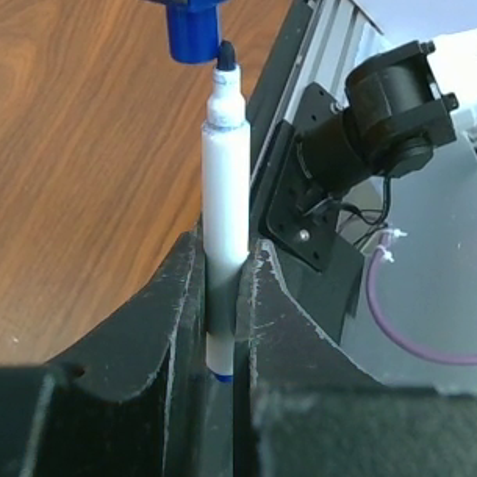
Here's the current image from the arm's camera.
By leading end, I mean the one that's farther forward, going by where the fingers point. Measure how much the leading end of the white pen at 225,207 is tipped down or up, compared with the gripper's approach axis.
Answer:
67 deg up.
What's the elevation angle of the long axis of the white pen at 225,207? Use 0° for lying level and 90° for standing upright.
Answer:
44 deg.
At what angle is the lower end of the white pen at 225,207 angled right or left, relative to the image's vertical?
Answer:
1 deg left.
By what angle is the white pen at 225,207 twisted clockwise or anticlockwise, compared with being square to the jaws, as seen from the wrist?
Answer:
2 deg clockwise.
